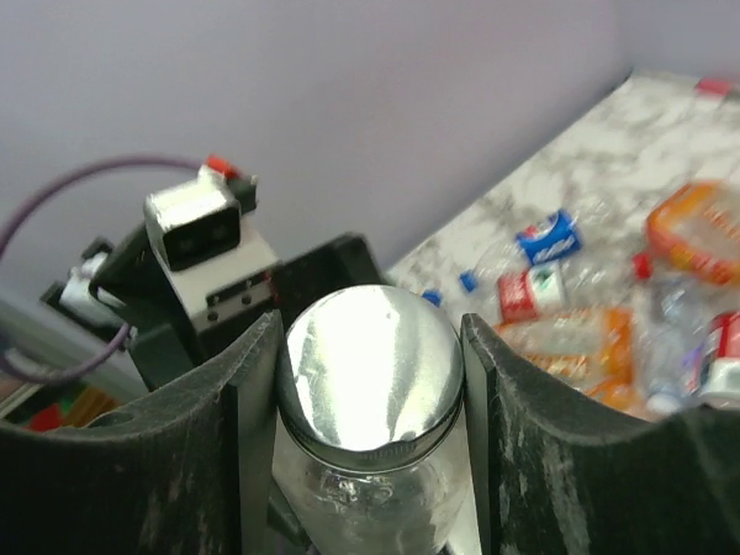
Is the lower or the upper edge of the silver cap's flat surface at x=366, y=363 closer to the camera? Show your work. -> Normal (right, down, forward): [-0.09, -0.64, -0.77]
Result: Lower.
